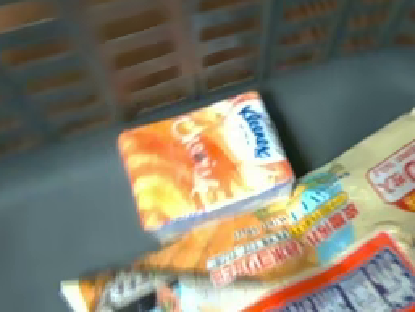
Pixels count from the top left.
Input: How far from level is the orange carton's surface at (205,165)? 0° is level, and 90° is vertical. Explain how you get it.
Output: Normal (right, down, forward): x=-0.04, y=-0.36, z=-0.93
Up: x=-0.04, y=-0.20, z=-0.98
Result: 9 degrees
